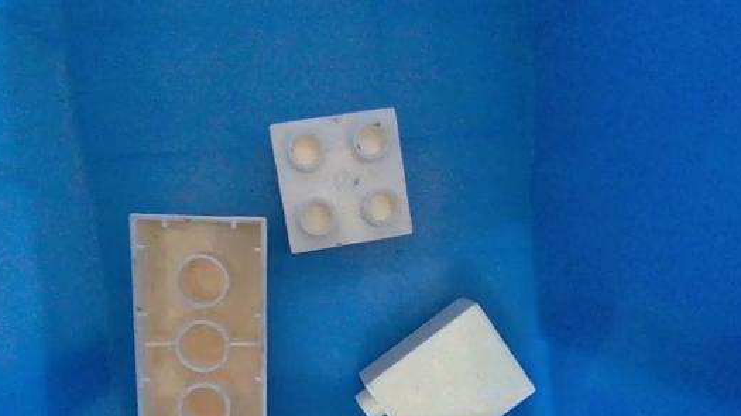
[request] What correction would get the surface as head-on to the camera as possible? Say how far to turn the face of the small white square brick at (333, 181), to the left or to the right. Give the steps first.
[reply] Normal (right, down, forward): x=0.13, y=-0.02, z=-0.99
Result: Turn it left by 4°.
